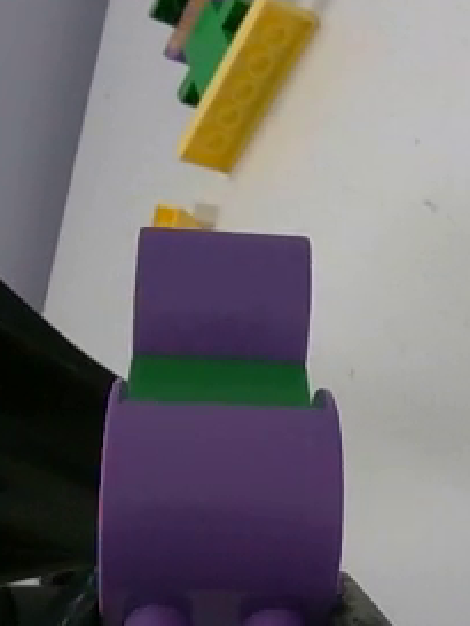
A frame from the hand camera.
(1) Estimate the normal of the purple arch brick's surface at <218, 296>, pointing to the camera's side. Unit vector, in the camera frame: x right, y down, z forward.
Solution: (0.11, -0.36, -0.93)
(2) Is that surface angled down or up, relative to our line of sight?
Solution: Up
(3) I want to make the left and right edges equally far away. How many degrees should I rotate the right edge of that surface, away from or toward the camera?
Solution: Turn it 6 deg toward the camera
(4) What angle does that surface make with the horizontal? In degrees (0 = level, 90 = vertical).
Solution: 64 deg
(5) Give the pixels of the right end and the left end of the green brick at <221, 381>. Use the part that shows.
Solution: <311, 386> and <130, 376>
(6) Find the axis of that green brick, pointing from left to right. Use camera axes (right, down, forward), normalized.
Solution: (1.00, 0.06, 0.03)
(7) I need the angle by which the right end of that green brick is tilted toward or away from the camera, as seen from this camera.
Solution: 1 deg away from the camera
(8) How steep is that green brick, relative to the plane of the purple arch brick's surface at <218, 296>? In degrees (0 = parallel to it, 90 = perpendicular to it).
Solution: 3 deg
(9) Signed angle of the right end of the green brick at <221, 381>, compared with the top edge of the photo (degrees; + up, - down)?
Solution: -3
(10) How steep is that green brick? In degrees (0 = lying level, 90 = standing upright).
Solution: 61 deg
